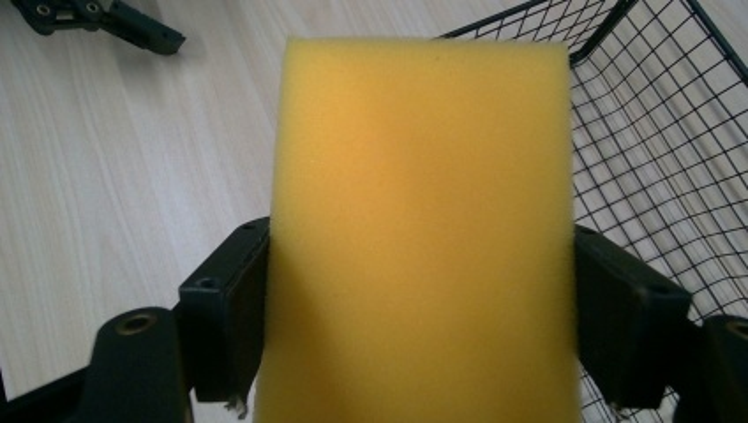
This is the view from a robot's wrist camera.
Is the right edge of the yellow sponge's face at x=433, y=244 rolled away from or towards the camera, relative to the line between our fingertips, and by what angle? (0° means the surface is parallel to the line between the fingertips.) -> towards by 1°
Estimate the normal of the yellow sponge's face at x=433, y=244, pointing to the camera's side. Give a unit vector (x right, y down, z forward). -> x=-0.01, y=-0.09, z=-1.00
